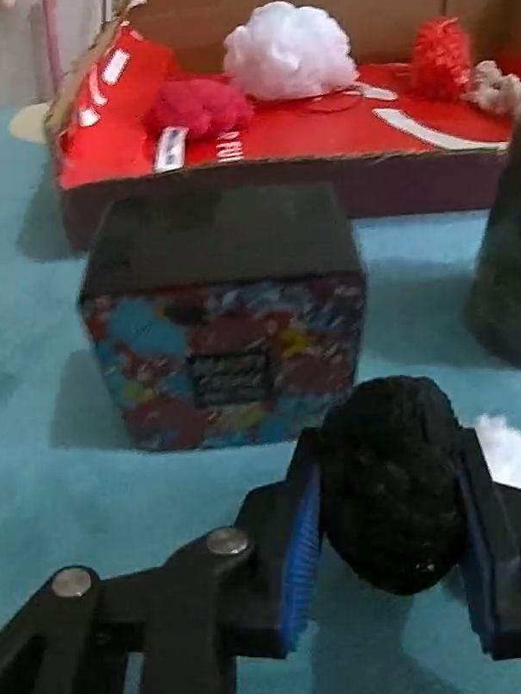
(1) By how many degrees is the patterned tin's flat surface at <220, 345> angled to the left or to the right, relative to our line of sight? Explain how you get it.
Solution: Normal (right, down, forward): [0.08, 0.73, -0.68]
Result: 2 degrees to the right.
